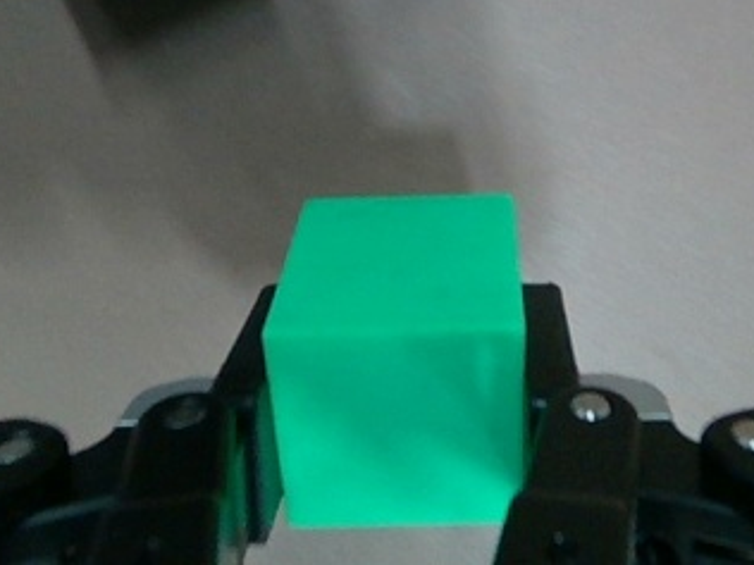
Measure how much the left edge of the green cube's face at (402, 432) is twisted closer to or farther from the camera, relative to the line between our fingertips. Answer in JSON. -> {"direction": "none", "degrees": 0}
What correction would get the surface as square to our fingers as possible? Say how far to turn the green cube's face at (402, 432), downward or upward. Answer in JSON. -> {"turn": "up", "degrees": 5}
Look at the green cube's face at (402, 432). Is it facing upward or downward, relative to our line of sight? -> Down.
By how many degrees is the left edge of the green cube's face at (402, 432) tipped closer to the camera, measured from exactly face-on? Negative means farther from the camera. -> -4
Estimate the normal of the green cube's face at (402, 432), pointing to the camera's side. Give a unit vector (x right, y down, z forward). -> [-0.09, 0.48, -0.87]
